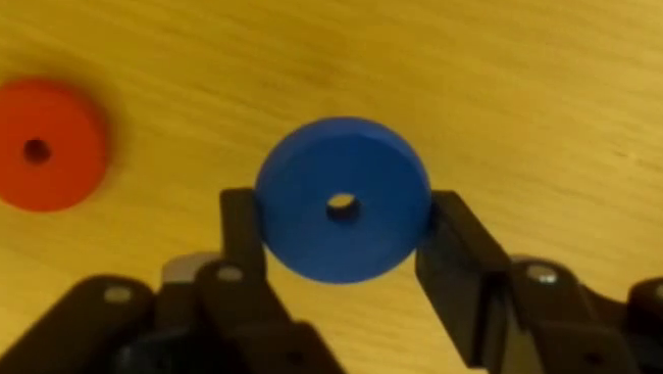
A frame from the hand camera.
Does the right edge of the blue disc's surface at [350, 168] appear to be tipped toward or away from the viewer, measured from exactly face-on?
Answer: away
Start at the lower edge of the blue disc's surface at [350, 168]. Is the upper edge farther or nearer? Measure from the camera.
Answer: nearer
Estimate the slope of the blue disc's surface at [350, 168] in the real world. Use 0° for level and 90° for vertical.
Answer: 5°
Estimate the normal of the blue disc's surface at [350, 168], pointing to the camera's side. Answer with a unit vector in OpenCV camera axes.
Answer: (0.17, 0.39, -0.91)
